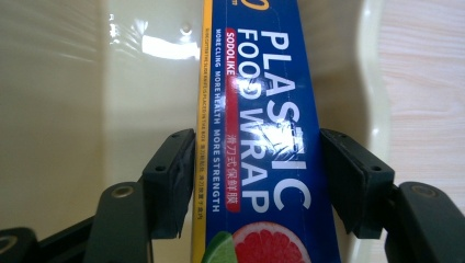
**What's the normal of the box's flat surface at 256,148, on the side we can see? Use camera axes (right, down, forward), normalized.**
(0.14, -0.31, -0.94)

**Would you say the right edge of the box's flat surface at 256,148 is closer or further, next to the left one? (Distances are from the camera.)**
further

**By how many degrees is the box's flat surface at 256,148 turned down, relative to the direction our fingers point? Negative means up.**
-36

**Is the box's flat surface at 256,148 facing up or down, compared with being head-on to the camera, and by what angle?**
up by 15 degrees

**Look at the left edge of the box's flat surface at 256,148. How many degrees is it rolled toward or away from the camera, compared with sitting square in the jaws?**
toward by 8 degrees

